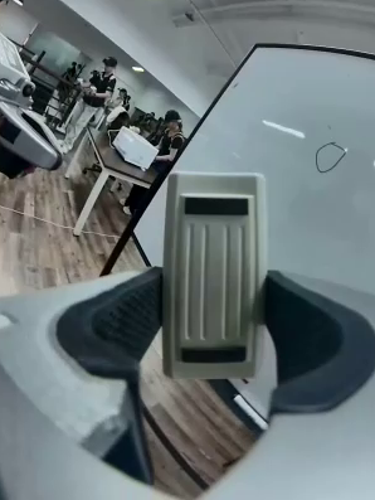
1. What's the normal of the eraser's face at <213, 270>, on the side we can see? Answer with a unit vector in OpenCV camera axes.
[-0.11, 0.04, -0.99]
